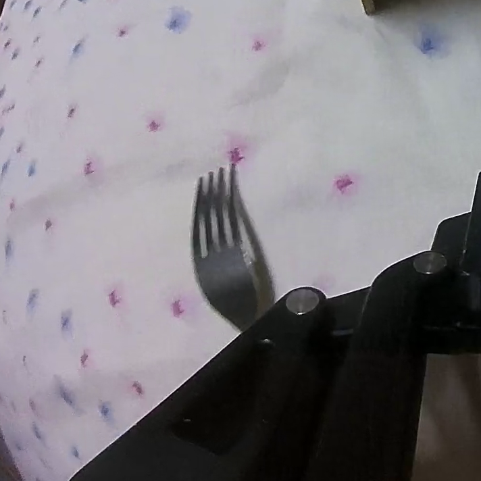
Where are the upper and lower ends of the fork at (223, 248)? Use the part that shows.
(215, 164) and (240, 330)
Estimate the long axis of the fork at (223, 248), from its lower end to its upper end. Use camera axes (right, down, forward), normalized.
(-0.11, -0.96, 0.27)
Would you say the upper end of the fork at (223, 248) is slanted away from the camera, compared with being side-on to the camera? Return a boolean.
True
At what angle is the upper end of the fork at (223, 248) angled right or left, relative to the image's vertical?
9 degrees left
